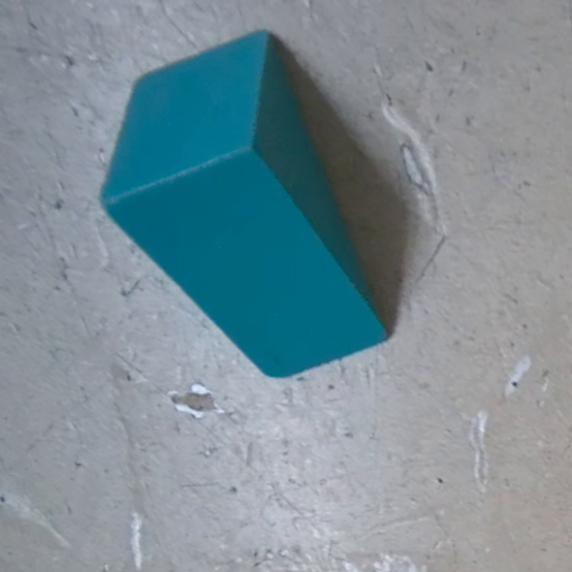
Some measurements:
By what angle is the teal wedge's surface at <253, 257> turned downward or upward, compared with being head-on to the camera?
33° downward
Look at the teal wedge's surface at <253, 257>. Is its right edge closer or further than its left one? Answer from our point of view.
closer
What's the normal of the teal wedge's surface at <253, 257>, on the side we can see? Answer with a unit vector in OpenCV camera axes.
x=-0.15, y=0.56, z=-0.82
